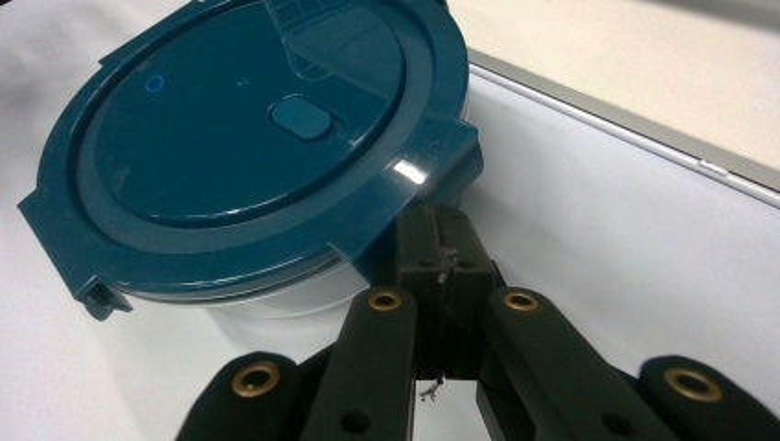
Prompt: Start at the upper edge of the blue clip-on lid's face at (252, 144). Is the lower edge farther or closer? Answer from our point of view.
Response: Closer

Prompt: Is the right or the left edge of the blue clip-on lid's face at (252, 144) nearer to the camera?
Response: Right

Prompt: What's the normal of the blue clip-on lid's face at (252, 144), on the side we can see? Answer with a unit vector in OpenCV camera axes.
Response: [-0.15, -0.49, -0.86]

